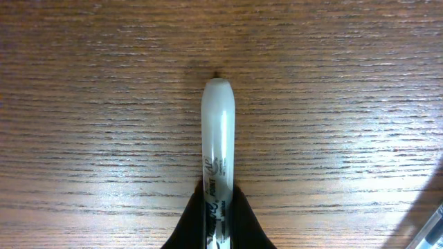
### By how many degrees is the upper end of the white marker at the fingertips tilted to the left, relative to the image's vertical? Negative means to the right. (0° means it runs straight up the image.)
0

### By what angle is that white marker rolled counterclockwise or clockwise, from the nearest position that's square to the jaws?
0 degrees

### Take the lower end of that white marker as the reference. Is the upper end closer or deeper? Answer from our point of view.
closer

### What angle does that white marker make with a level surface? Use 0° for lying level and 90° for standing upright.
8 degrees

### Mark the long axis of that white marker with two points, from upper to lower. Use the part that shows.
<217, 78> and <217, 248>

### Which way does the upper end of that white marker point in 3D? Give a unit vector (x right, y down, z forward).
x=0.01, y=-0.95, z=-0.30

